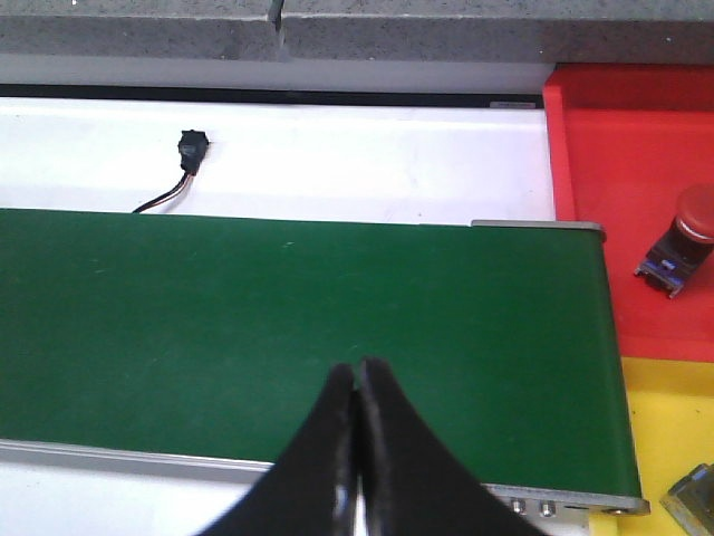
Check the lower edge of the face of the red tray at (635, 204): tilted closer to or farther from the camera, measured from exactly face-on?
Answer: Closer
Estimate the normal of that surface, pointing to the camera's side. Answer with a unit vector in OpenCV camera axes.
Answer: [-0.08, -0.50, -0.86]
